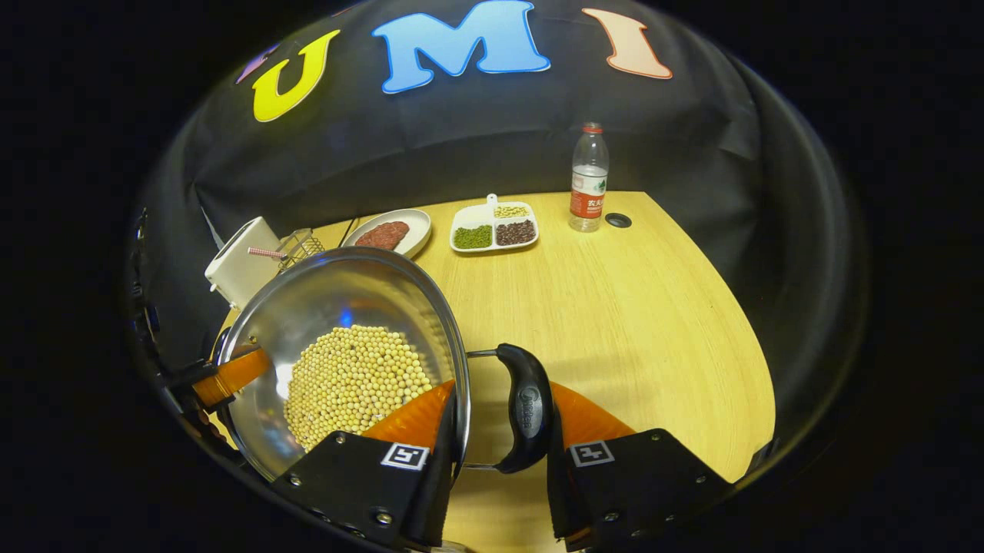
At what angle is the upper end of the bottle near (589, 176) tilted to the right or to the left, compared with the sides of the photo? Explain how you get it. Ends: upper (591, 122); lower (584, 231)
Result: 4° to the right
